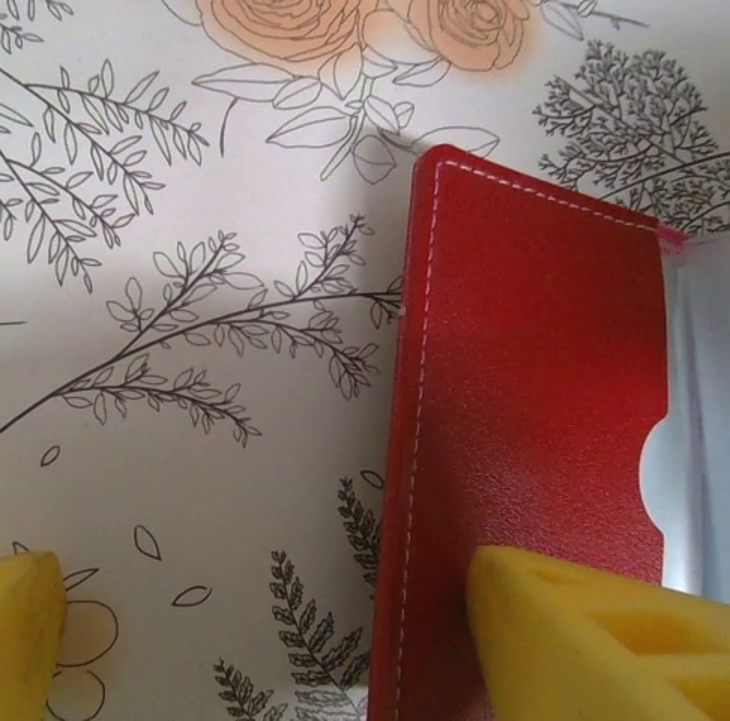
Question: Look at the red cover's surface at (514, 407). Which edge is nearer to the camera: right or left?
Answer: left

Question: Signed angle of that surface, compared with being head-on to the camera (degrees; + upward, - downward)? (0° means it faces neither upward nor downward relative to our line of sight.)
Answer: 2

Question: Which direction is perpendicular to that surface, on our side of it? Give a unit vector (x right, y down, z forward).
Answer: (0.47, -0.09, -0.88)

